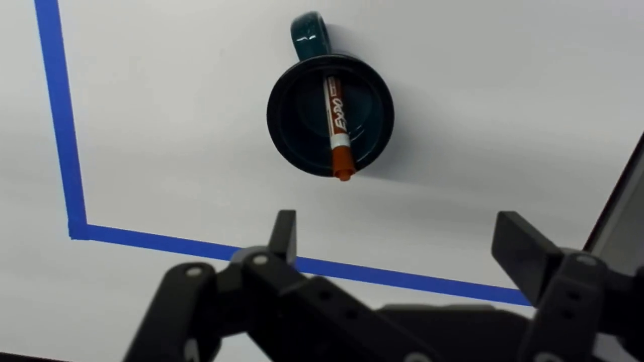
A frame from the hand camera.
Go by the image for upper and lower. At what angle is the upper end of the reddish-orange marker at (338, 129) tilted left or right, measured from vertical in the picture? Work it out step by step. Ends: upper (330, 76); lower (345, 180)
Result: left by 8°
